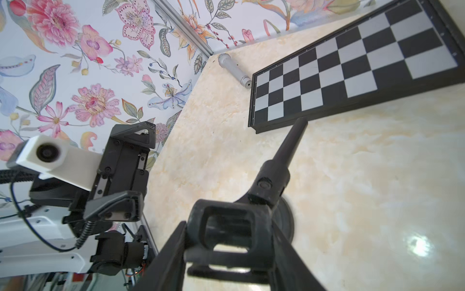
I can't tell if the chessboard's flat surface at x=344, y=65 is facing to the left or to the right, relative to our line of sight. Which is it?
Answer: to the left
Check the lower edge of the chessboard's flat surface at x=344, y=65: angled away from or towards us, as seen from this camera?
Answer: towards us
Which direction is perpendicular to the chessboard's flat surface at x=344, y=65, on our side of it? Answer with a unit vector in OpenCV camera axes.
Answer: [-0.61, -0.36, -0.71]
